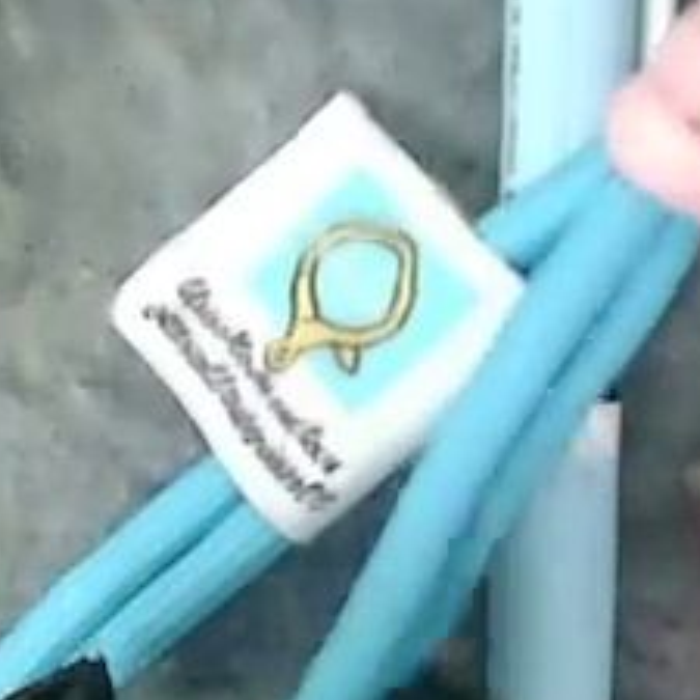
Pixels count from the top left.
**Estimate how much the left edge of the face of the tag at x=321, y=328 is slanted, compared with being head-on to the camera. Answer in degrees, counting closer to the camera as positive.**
-3

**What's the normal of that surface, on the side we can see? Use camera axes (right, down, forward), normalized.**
[-0.04, 0.04, -1.00]

